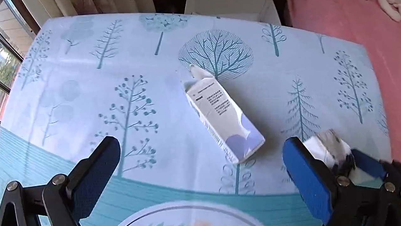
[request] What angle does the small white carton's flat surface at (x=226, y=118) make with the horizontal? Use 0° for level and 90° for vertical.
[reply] 2°
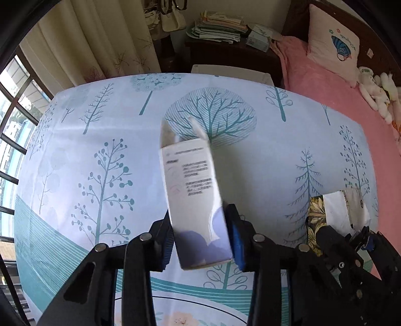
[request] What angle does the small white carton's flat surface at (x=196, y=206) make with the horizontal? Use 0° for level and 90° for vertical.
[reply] 3°
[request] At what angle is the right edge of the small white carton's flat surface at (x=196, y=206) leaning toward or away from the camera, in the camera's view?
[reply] 2° toward
